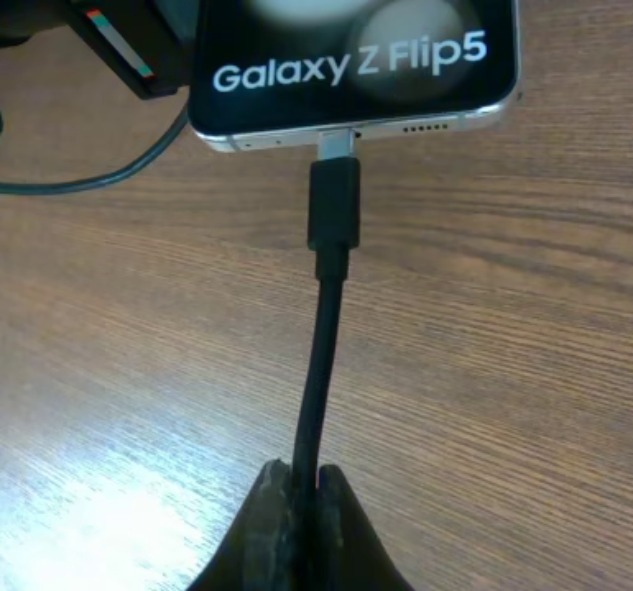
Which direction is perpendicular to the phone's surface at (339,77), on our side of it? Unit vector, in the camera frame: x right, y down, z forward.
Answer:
[-0.25, -0.18, -0.95]
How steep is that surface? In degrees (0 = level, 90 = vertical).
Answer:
17 degrees
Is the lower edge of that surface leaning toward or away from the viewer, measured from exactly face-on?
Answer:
Toward
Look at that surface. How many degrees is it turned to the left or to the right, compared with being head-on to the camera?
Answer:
14 degrees left
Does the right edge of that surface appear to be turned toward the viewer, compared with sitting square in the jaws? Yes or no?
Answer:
Yes
